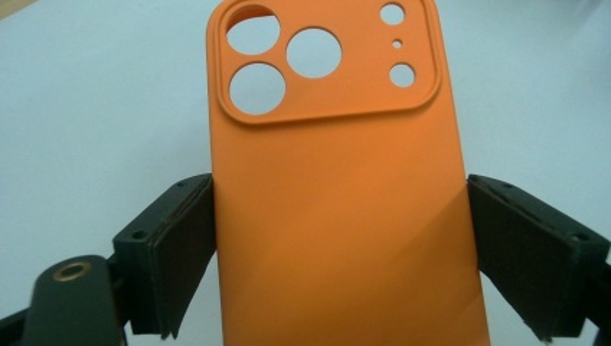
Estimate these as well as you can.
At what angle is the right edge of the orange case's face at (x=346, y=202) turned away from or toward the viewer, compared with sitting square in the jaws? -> toward by 1°
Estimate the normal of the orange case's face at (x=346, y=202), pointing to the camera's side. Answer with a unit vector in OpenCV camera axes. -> [-0.02, -0.09, -1.00]
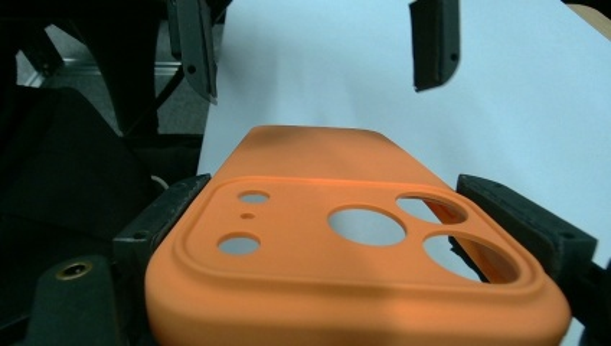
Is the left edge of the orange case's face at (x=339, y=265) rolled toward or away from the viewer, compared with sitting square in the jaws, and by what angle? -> toward by 2°
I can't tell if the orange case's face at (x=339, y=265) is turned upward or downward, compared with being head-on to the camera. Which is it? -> up
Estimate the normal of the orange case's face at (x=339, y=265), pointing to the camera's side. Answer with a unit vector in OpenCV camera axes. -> [0.04, -0.90, -0.43]
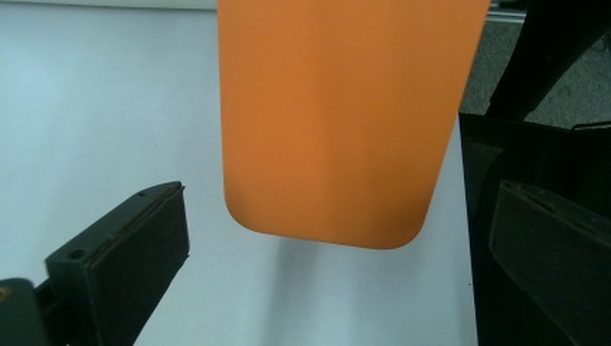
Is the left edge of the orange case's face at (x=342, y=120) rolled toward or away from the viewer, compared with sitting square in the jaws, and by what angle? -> away by 6°
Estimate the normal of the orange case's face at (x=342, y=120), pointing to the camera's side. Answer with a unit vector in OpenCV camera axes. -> [-0.11, 0.42, -0.90]
